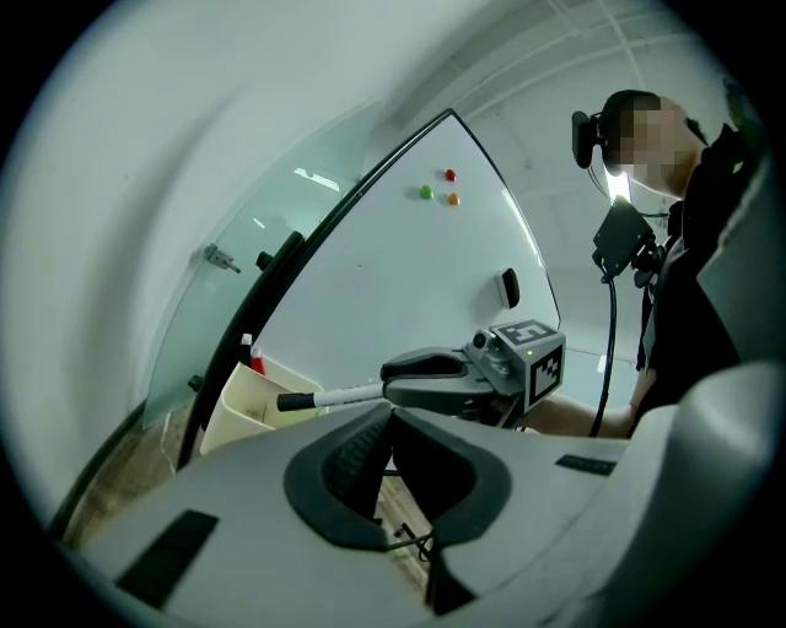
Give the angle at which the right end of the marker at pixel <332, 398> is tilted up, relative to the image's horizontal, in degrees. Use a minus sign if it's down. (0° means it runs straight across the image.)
7
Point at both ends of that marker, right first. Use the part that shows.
<383, 390> and <277, 404>
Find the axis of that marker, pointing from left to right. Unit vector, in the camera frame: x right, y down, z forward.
x=0.98, y=-0.17, z=0.09
